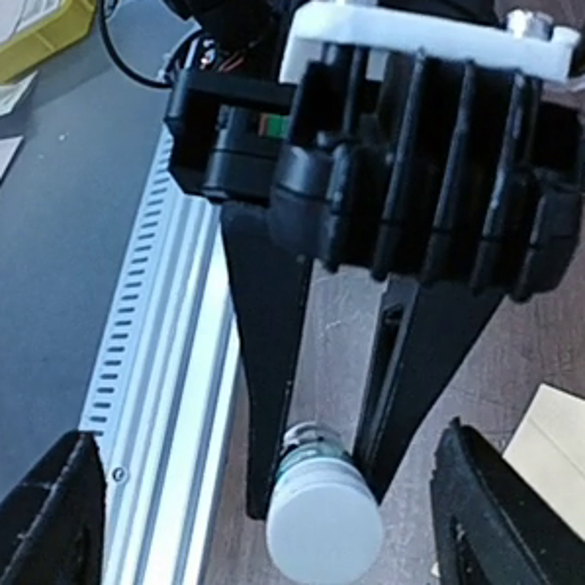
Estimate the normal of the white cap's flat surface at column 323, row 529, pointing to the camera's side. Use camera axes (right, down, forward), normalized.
[-0.01, 0.01, -1.00]
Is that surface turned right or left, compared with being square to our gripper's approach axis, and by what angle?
3° left
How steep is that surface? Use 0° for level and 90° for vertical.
40°
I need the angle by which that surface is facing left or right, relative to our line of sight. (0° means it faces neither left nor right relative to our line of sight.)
2° right
